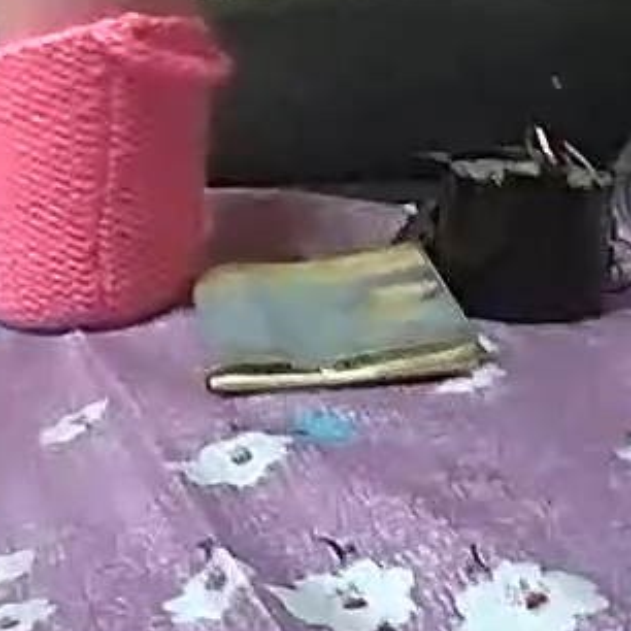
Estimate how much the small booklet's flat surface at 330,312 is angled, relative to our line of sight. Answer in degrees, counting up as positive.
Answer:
69
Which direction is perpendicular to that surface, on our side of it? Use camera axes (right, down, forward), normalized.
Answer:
(-0.05, -0.93, -0.35)
